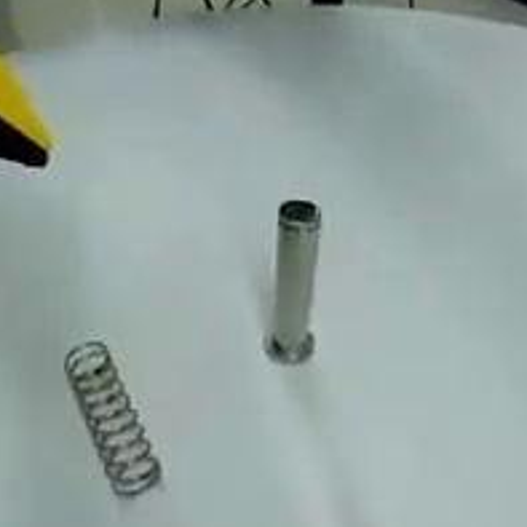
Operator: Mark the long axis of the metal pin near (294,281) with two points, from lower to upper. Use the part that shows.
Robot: (288,363) and (299,201)
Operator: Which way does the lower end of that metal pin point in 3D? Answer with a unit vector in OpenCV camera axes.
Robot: x=-0.01, y=0.73, z=0.68
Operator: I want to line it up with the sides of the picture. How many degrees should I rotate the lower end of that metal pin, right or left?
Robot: turn it right by 4 degrees
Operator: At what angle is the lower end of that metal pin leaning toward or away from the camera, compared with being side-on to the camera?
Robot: away by 46 degrees
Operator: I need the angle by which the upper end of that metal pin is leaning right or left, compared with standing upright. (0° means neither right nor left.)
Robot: 0 degrees
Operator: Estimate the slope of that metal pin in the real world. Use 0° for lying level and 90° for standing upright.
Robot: 88 degrees
